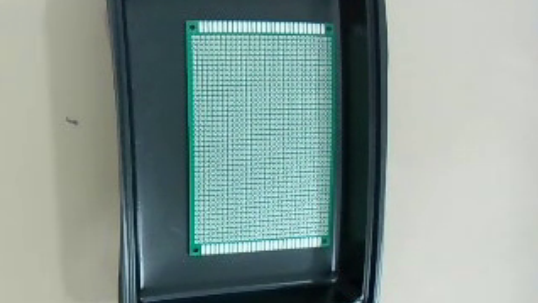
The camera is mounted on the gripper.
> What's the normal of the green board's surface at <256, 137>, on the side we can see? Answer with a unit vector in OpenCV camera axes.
x=0.35, y=0.14, z=-0.93
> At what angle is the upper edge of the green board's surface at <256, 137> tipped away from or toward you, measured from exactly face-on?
Toward me by 7°
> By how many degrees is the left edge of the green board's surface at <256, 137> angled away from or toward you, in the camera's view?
Toward me by 19°
